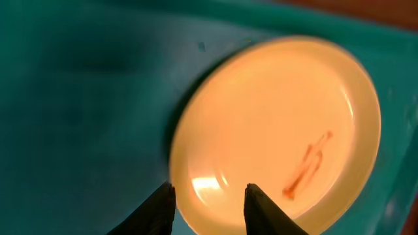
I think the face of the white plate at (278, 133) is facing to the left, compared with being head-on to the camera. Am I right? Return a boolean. False
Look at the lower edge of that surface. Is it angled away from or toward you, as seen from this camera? Away
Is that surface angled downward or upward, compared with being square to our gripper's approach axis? Up
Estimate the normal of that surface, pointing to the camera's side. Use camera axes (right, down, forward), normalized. (0.25, 0.25, -0.94)
